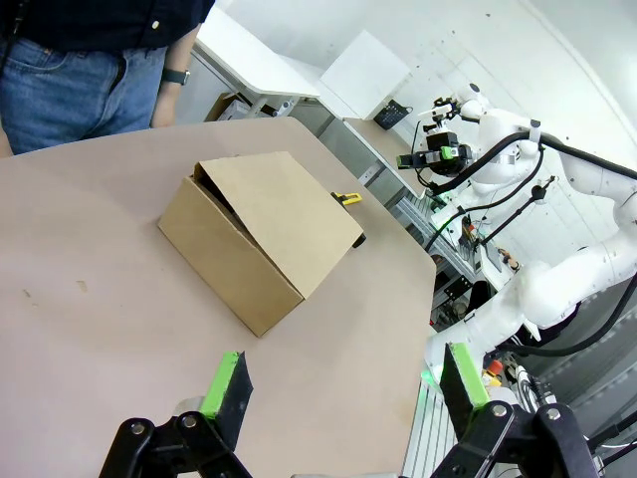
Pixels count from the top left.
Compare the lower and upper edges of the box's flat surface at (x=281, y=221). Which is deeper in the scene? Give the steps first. Normal (right, down, forward): (0.61, -0.64, -0.47)
Result: The upper edge
